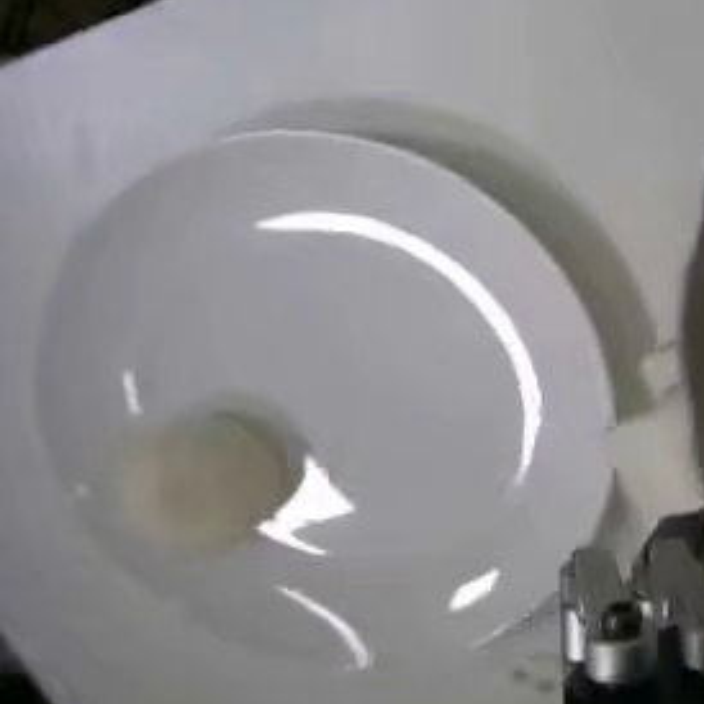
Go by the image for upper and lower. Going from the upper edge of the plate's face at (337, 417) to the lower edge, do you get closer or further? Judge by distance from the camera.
Further
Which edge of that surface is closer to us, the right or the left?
Right
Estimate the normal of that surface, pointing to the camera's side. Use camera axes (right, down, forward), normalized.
(-0.44, 0.28, -0.85)
